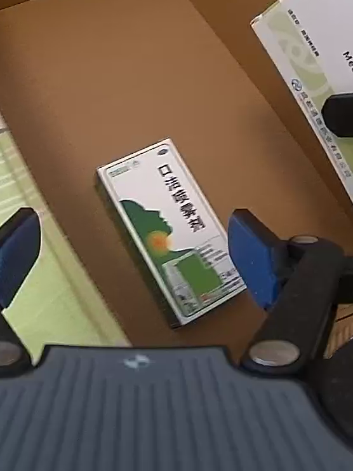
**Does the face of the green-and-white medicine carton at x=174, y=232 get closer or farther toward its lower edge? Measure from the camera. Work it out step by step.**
Normal (right, down, forward): [0.22, -0.24, -0.95]
Result: Closer

